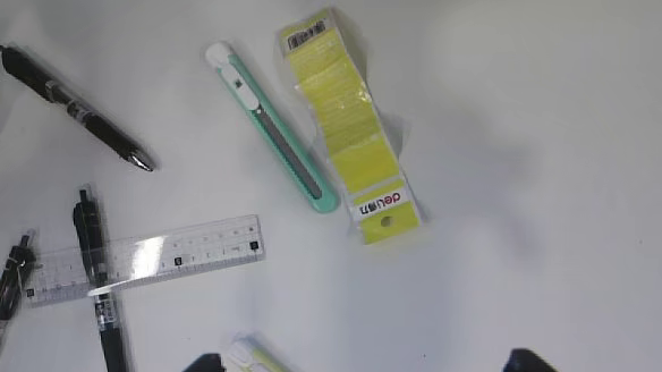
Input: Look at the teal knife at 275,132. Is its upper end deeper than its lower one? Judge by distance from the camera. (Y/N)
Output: Y
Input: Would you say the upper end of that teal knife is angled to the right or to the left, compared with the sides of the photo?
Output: to the left
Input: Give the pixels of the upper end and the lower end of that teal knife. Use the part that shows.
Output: 212,44 and 332,210
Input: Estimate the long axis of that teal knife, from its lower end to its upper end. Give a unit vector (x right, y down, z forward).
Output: x=-0.57, y=-0.79, z=0.21
